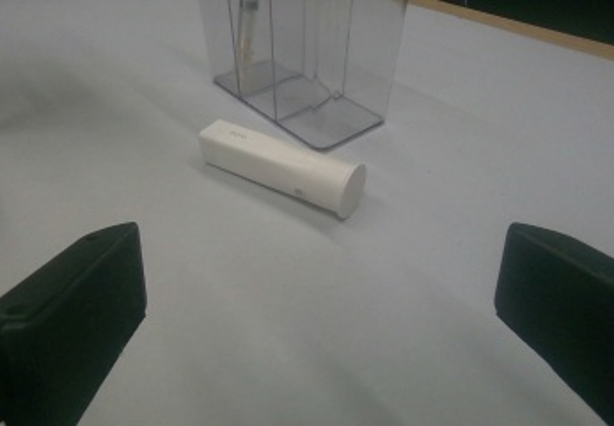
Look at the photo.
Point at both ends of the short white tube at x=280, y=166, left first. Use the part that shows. x=199, y=137 and x=361, y=195
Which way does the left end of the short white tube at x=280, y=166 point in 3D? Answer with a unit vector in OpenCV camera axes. (-0.84, -0.35, 0.42)
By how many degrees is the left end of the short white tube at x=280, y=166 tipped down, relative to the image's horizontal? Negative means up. -20
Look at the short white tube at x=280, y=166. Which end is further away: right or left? left
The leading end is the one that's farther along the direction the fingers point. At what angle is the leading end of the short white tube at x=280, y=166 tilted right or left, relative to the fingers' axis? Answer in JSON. {"direction": "left", "degrees": 55}
